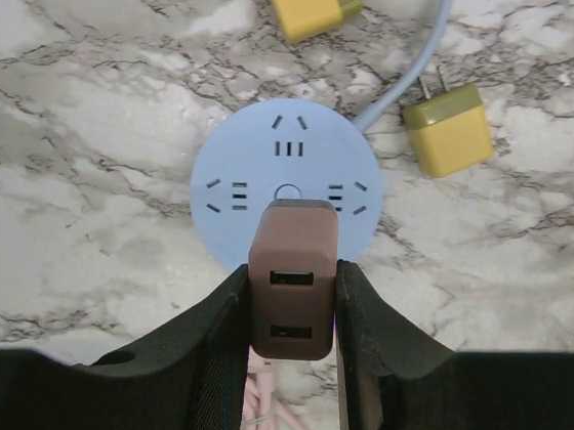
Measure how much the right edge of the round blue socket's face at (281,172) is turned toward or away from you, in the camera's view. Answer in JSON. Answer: {"direction": "away", "degrees": 3}
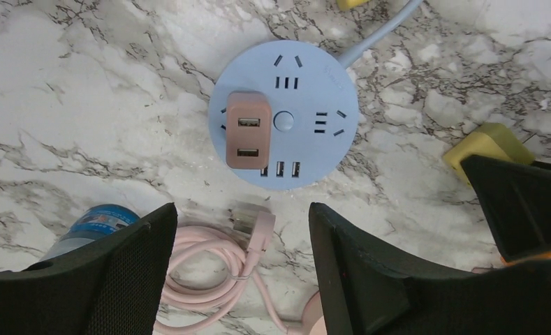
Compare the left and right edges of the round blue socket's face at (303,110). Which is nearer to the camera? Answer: the left edge
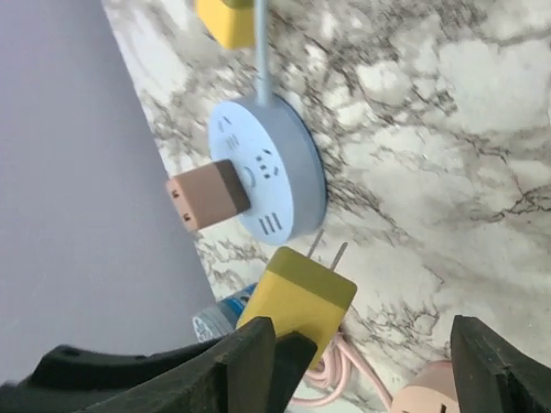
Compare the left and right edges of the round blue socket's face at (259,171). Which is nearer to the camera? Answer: the right edge
